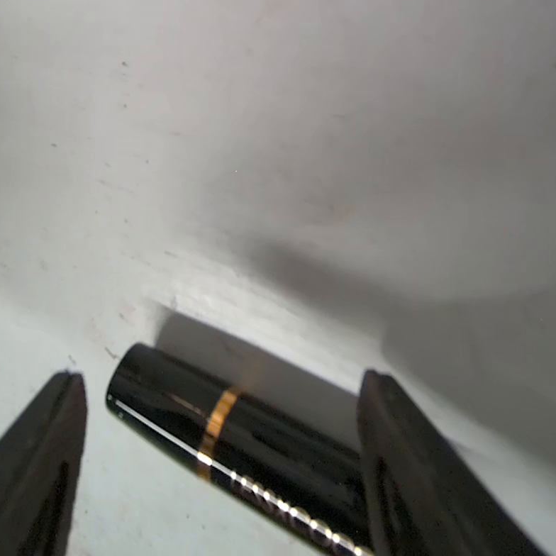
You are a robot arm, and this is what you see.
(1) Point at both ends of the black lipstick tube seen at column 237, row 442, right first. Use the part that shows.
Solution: column 379, row 528 and column 116, row 368
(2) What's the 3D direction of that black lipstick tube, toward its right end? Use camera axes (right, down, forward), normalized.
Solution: x=0.90, y=0.30, z=-0.31
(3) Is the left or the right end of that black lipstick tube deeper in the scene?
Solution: the left end
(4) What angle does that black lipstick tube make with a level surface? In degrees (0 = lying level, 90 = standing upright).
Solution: 2 degrees
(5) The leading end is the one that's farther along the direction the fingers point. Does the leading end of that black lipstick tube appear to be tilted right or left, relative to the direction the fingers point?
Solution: left
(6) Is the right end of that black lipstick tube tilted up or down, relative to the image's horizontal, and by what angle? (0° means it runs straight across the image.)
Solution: down by 31 degrees
